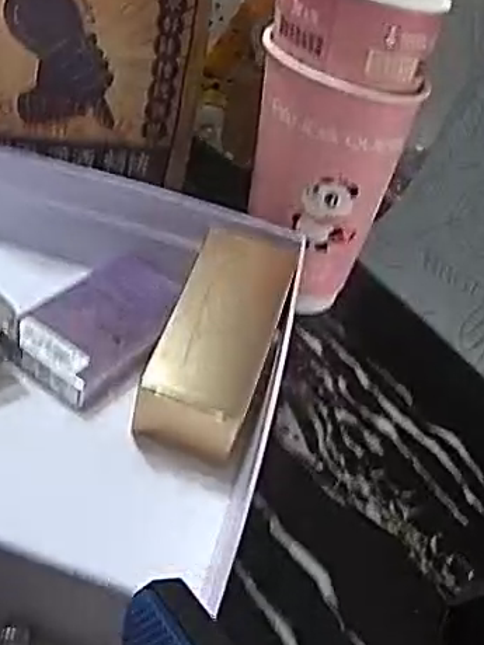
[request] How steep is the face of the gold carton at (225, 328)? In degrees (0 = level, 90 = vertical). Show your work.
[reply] Normal (right, down, forward): x=0.19, y=-0.65, z=-0.73
Up: x=0.26, y=-0.76, z=-0.59
Result: 11 degrees
